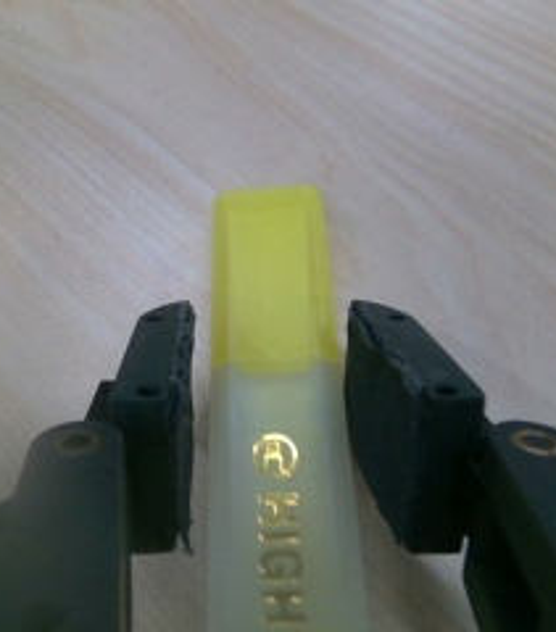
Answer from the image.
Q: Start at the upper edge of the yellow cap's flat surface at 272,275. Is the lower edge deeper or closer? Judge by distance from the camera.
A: Closer
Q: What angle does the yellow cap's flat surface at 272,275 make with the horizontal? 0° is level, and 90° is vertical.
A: 6 deg
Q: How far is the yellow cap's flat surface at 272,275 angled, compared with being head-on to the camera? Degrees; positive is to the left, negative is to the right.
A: 0
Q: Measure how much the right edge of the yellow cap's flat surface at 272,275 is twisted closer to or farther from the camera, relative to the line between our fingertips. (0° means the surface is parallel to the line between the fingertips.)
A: 5 deg closer to the camera
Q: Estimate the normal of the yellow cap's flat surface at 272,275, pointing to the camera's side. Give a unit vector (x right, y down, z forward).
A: x=0.00, y=-0.53, z=-0.85
